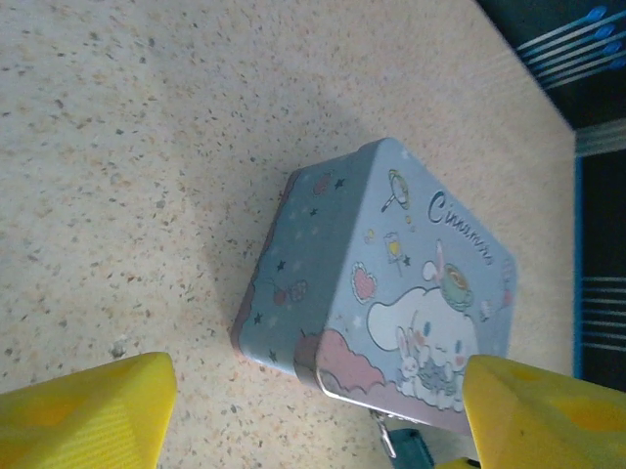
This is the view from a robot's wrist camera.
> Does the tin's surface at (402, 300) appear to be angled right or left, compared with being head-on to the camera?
Right.
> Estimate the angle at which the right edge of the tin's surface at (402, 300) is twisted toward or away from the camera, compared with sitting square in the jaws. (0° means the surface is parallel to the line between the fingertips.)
41° away.
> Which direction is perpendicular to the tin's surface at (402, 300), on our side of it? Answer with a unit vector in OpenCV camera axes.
(0.64, -0.07, -0.77)
